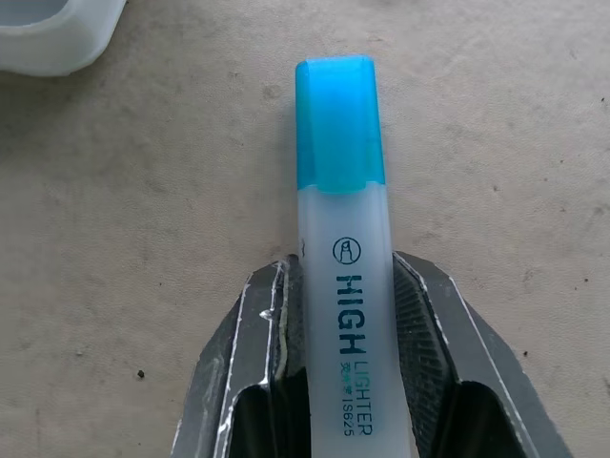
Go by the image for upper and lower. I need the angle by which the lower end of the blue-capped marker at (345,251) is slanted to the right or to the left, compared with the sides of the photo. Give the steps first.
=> Ends: lower (359,457); upper (331,57)
Result: Right by 4 degrees.
